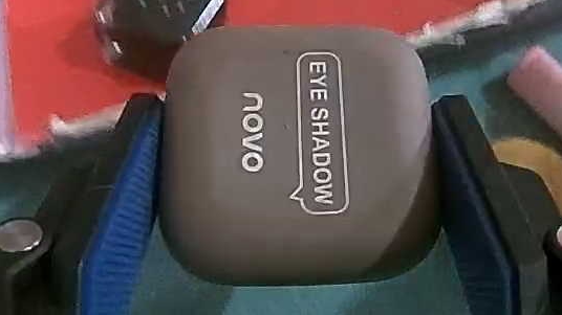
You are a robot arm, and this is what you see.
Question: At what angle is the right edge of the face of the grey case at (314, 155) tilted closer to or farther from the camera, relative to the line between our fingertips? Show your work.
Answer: Normal (right, down, forward): (0.03, -0.31, -0.95)
Line between the fingertips: (1.00, 0.01, -0.01)
Result: 2° farther from the camera

